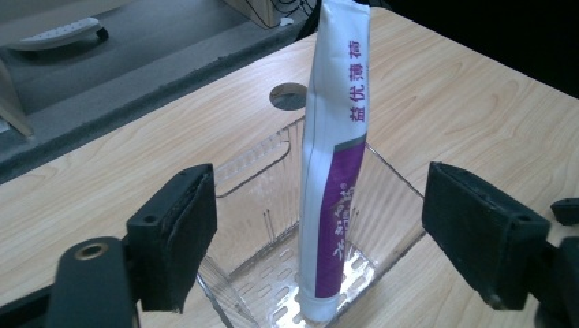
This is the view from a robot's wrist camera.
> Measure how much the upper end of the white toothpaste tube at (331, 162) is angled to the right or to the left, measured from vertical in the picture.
Right by 6°.
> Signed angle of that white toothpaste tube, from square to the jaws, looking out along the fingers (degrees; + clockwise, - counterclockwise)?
3
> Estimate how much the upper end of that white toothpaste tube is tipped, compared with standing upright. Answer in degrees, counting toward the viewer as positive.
-33
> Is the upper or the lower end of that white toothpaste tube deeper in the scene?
Lower.
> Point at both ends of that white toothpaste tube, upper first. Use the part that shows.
(348, 0) and (314, 320)
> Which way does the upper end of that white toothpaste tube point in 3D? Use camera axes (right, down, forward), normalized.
(0.05, -0.93, -0.35)
